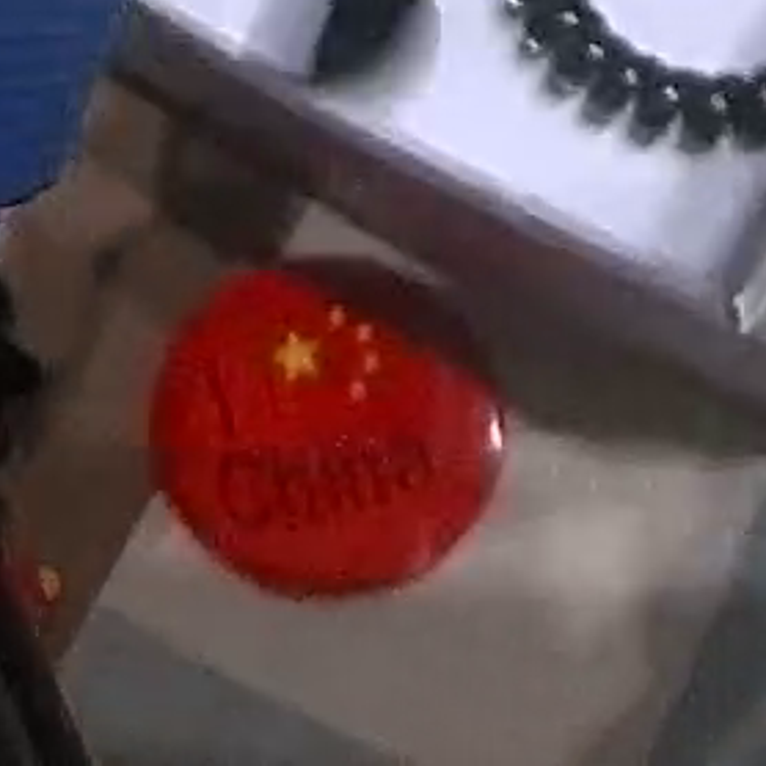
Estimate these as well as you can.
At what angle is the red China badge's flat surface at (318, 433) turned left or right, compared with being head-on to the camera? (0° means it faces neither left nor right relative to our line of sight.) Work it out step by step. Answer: Normal (right, down, forward): x=-0.41, y=-0.12, z=-0.91
Result: left by 26 degrees
